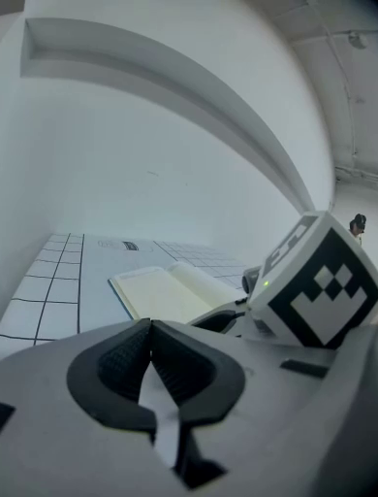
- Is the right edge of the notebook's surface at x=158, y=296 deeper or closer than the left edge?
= Deeper
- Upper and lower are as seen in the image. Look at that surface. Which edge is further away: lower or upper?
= The upper edge
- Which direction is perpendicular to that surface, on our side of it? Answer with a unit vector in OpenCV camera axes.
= x=0.29, y=-0.92, z=-0.25
